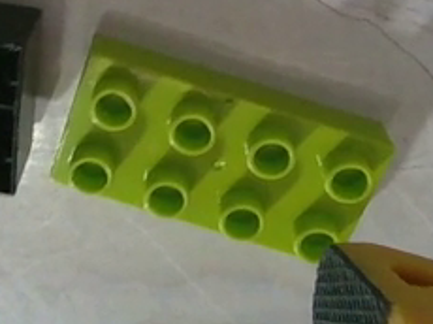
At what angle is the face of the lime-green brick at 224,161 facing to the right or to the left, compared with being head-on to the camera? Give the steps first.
Normal (right, down, forward): (0.04, 0.52, -0.86)
Result: 3 deg to the right
